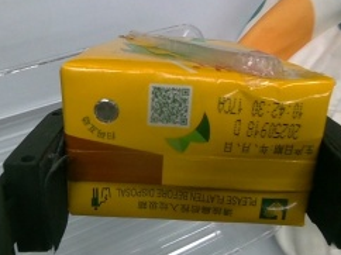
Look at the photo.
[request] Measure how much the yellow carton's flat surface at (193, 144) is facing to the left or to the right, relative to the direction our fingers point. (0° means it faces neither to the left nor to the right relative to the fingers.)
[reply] 2 deg left
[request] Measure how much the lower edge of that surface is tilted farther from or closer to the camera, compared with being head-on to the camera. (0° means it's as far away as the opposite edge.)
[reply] 24 deg farther
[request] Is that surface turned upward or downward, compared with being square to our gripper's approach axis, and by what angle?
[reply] 1 deg up
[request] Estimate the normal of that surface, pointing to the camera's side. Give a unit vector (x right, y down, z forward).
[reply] x=0.02, y=0.36, z=-0.93
